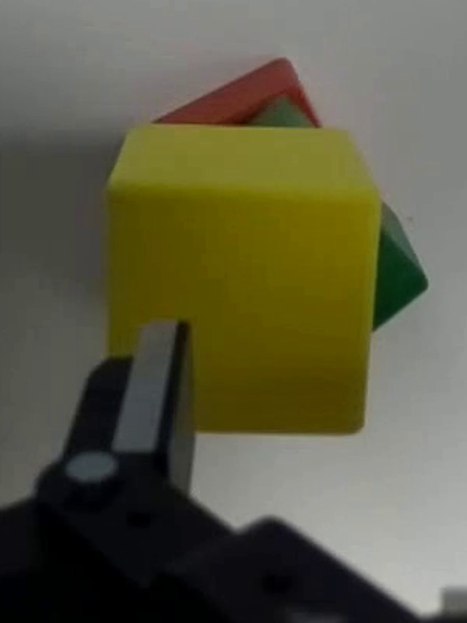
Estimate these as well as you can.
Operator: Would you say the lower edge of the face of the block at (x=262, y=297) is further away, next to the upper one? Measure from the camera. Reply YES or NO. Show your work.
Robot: Normal (right, down, forward): (-0.01, 0.37, -0.93)
Result: YES
